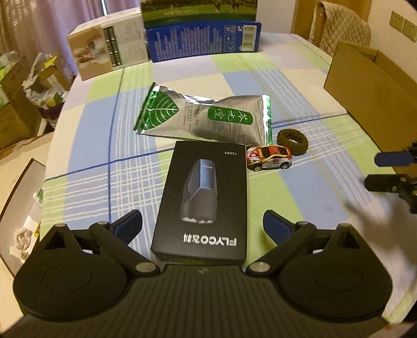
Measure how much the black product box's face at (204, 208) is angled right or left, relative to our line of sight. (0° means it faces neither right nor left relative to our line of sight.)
0°
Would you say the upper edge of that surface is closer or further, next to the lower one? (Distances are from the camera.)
further
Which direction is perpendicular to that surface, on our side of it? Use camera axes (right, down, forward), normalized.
(0.02, -0.58, -0.81)
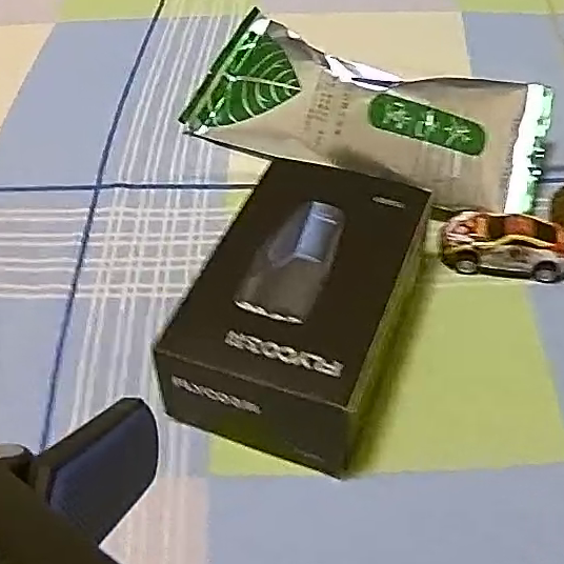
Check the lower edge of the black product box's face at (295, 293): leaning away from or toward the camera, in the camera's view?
toward
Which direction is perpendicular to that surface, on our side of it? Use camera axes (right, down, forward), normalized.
(-0.02, -0.67, -0.74)
